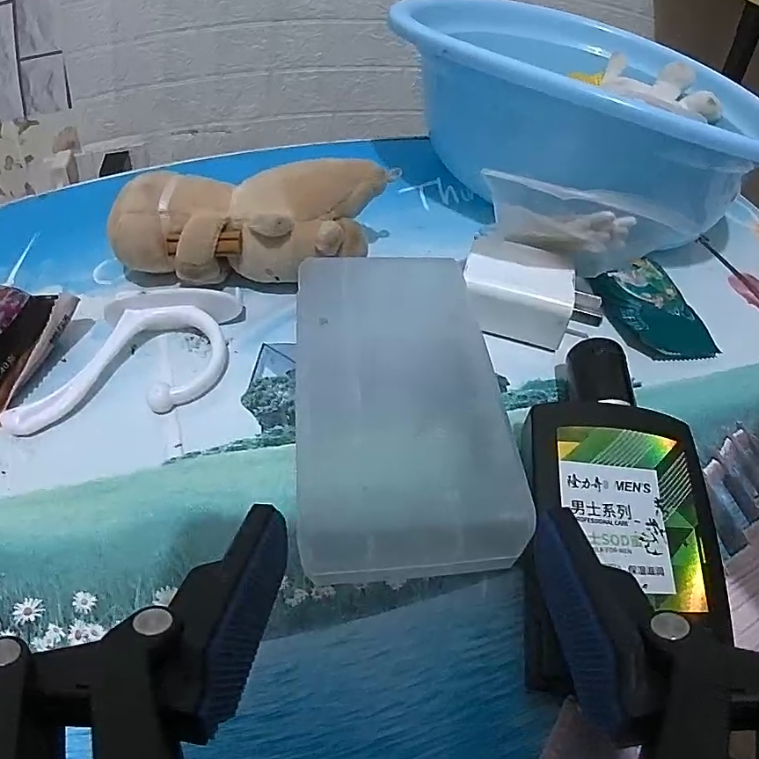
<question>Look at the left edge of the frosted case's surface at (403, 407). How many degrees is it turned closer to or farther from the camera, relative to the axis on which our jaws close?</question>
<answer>5° closer to the camera.</answer>
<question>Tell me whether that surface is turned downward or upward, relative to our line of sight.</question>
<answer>Upward.</answer>
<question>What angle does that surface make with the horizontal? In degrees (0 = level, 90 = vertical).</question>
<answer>2°.</answer>
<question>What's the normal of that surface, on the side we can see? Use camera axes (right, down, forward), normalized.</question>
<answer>[0.06, -0.64, -0.77]</answer>
